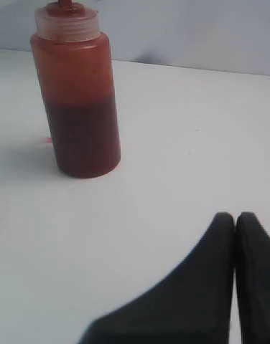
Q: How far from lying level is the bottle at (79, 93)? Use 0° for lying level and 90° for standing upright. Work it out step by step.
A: Ends: upper (67, 0); lower (90, 177)
Axis, lower to upper (right, down, forward): [-0.05, -0.84, -0.54]
Up: [-0.05, -0.80, -0.60]
Result: 85°.
